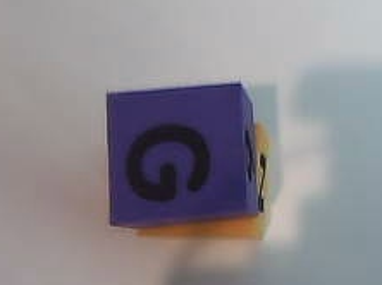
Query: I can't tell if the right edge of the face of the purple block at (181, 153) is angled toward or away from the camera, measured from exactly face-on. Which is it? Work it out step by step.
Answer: Normal (right, down, forward): x=-0.17, y=-0.08, z=-0.98
Result: Toward.
